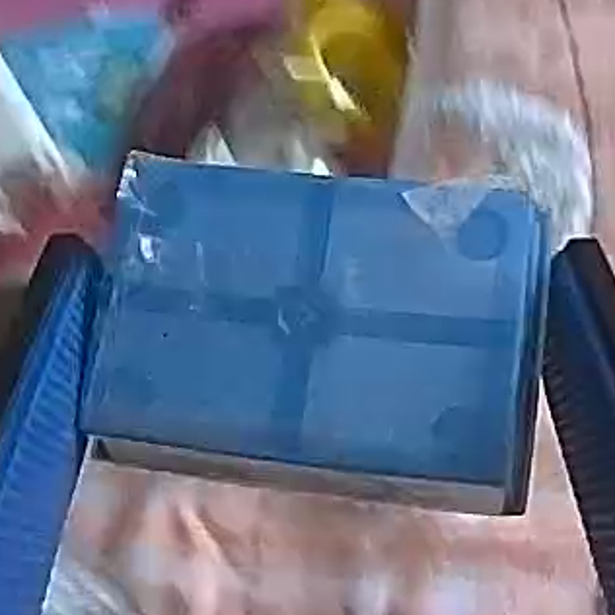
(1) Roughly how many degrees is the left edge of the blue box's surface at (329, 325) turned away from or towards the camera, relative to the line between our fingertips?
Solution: 17 degrees away
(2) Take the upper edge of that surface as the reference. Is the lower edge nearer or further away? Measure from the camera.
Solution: nearer
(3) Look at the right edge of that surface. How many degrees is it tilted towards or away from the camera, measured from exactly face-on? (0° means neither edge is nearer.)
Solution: 17 degrees towards
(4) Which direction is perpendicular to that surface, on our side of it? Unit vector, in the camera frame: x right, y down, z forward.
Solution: [-0.30, -0.21, -0.93]
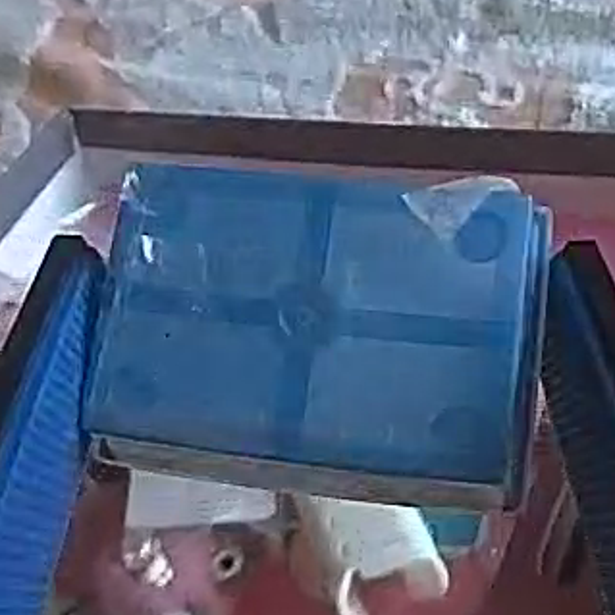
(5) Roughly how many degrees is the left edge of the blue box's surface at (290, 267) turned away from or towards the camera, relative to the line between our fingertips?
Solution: 9 degrees away
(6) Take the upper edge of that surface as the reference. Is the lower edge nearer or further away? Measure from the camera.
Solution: nearer
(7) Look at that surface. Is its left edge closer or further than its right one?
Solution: further
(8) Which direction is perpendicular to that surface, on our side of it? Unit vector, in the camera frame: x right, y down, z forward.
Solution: [-0.16, -0.22, -0.96]
